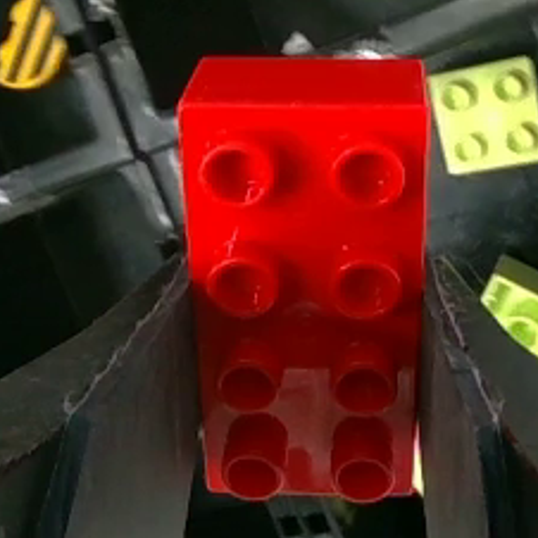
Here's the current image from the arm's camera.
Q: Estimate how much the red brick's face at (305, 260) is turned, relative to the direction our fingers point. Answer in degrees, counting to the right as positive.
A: -2
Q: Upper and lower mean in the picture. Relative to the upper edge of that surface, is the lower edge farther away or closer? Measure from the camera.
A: farther away
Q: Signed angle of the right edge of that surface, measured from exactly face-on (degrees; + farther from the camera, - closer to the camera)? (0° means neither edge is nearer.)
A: -6
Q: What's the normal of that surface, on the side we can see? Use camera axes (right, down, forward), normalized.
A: (-0.12, 0.49, -0.86)
